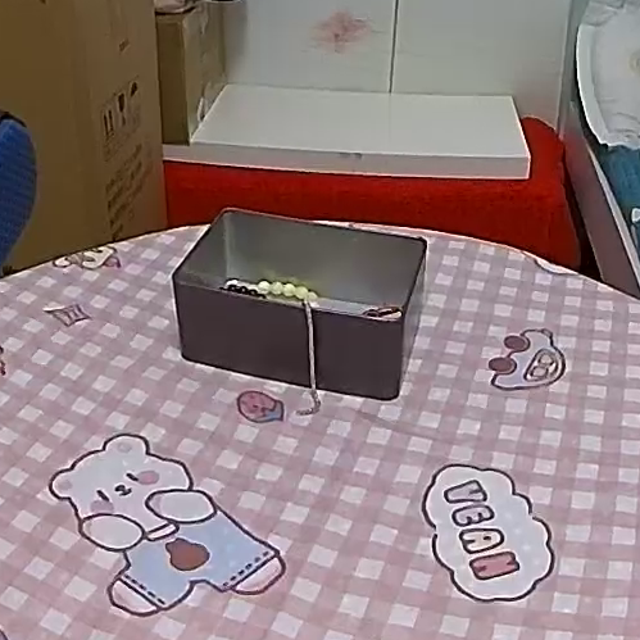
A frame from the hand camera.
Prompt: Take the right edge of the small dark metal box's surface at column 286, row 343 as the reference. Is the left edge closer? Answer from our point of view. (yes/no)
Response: No

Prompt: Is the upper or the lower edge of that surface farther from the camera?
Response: Lower

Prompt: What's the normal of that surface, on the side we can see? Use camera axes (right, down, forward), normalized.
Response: x=-0.26, y=0.60, z=-0.75

